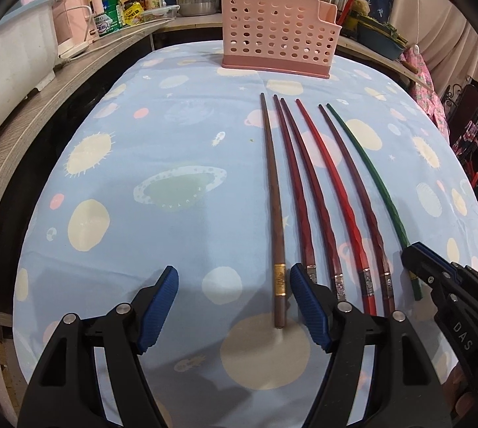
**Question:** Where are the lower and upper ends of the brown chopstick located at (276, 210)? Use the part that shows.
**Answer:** (280, 328) and (261, 93)

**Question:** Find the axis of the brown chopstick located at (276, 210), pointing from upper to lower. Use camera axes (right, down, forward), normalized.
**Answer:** [-0.01, 0.89, -0.45]

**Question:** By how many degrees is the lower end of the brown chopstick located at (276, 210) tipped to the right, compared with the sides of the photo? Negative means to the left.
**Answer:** 5

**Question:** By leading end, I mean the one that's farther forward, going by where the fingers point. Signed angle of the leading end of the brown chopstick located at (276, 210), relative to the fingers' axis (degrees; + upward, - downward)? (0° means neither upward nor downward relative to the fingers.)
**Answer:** 48

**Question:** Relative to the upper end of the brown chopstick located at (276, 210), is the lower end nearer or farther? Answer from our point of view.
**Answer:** nearer

